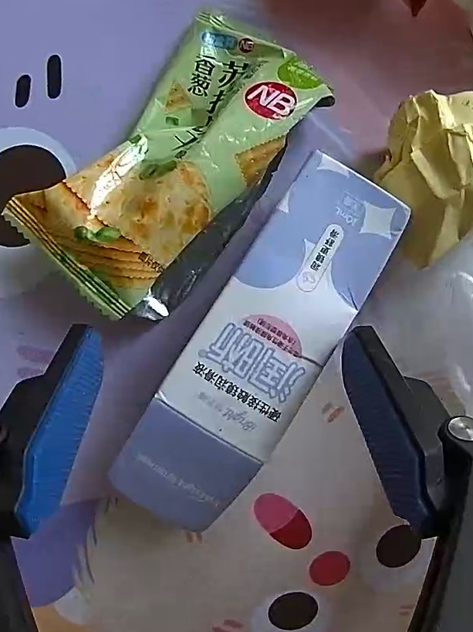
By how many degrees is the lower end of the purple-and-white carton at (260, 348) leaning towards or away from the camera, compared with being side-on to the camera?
Towards the camera by 5°

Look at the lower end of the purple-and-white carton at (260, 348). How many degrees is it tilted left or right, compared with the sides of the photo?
Left by 32°

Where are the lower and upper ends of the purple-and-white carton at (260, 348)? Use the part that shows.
(148, 512) and (362, 175)

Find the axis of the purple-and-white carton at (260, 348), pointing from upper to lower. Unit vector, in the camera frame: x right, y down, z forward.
x=-0.54, y=0.84, z=-0.10

